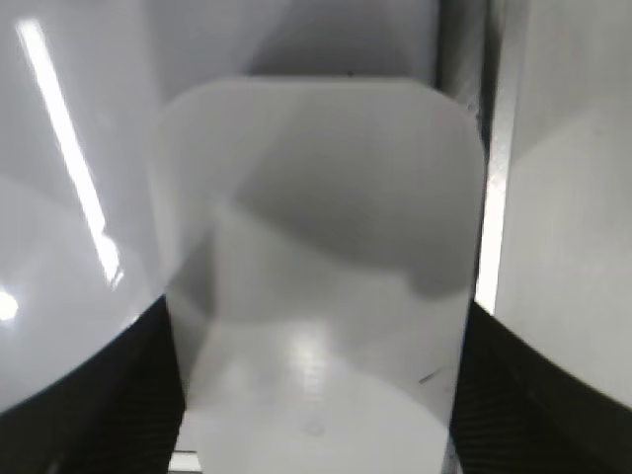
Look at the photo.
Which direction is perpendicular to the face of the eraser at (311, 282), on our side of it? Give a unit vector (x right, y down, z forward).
(-0.05, 0.39, -0.92)
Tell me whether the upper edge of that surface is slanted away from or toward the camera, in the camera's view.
toward
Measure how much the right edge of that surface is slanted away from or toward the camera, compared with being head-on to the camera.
4 deg toward
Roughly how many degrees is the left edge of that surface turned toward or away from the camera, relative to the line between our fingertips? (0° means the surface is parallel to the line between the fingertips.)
4 deg away
